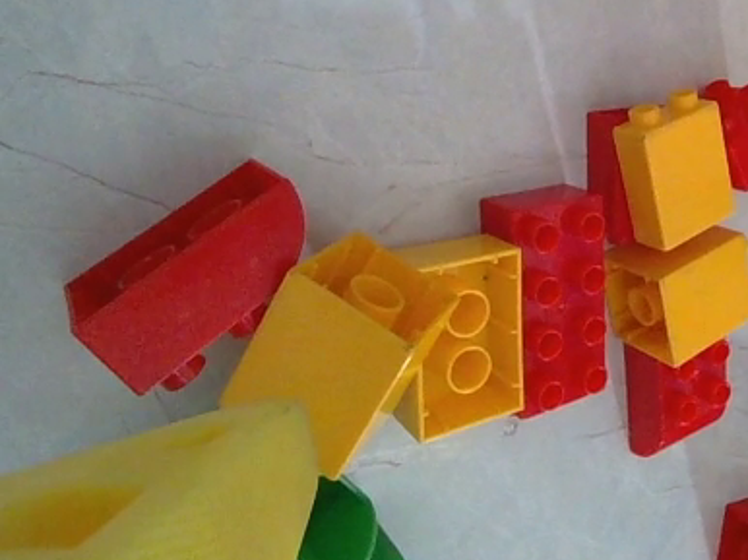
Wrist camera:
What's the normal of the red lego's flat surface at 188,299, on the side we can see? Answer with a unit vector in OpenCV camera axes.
x=0.36, y=0.28, z=-0.89

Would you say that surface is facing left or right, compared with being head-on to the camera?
Right

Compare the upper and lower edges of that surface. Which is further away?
The lower edge

